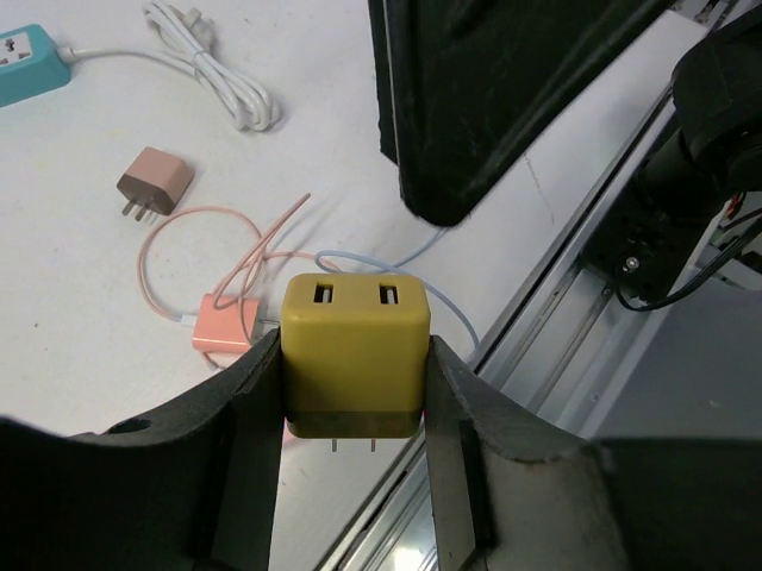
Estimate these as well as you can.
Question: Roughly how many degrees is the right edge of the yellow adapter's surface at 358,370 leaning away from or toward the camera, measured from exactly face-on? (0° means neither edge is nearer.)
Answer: 3 deg toward

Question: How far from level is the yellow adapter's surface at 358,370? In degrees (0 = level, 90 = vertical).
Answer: 43 deg

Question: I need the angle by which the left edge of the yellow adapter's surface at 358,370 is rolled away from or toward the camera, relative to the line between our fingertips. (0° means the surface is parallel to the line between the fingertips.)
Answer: 1 deg toward

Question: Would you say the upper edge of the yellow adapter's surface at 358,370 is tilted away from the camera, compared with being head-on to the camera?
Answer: No

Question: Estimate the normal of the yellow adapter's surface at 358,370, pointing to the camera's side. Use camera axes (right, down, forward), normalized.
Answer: (0.00, 0.39, -0.92)

